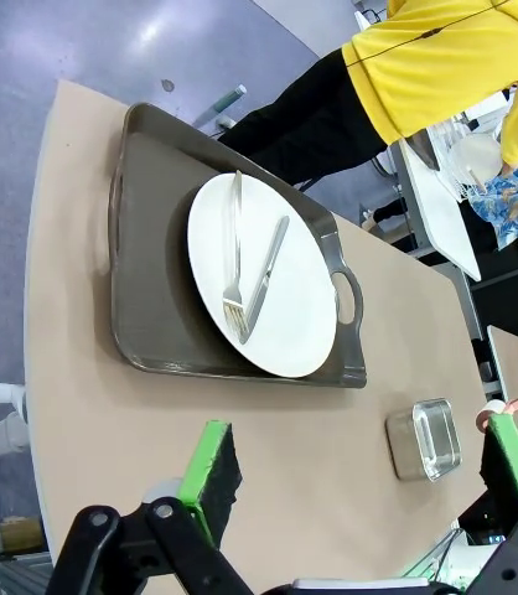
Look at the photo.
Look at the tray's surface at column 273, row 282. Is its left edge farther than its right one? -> No
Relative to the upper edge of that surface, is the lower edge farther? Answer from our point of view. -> No
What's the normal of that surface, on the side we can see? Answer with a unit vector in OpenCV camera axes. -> [0.67, -0.33, -0.67]
